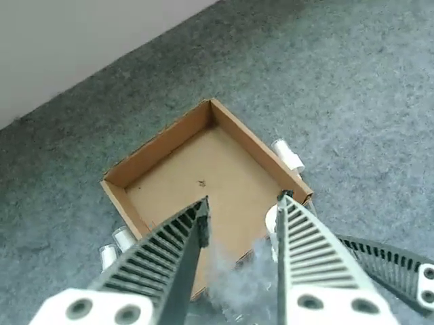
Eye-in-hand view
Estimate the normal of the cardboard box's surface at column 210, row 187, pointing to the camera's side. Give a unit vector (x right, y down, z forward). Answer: (-0.13, -0.41, -0.90)
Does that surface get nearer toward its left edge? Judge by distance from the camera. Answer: no
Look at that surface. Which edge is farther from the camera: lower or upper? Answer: upper
